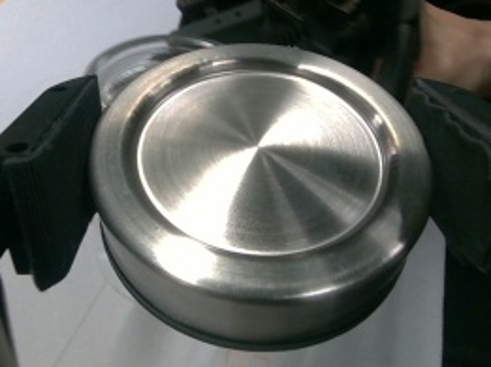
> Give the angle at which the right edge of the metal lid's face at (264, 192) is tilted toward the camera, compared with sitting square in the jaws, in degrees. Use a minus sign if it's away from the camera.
1
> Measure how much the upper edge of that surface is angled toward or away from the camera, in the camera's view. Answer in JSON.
{"direction": "away", "degrees": 34}
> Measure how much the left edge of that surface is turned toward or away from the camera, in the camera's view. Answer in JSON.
{"direction": "toward", "degrees": 4}
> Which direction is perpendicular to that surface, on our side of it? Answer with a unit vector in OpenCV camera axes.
(0.02, -0.57, -0.82)
